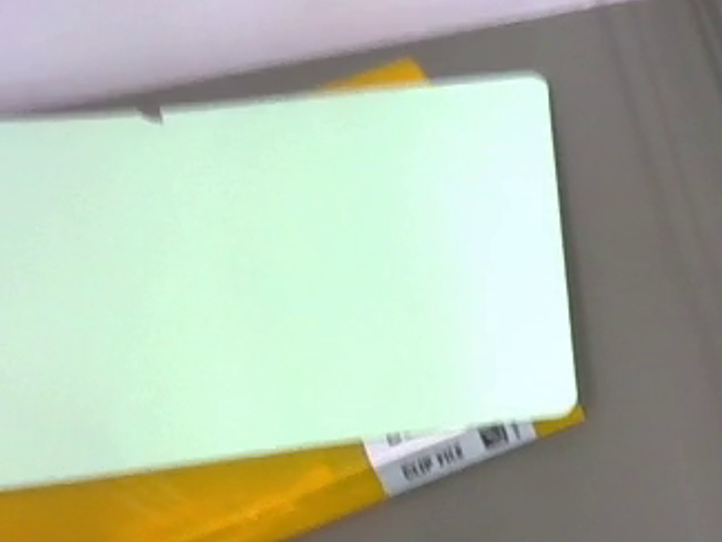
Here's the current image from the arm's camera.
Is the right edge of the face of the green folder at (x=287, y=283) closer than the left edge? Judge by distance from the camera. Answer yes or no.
Yes.
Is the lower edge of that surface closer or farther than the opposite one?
Closer.
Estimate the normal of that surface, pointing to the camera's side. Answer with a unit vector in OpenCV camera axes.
[-0.32, -0.60, -0.73]
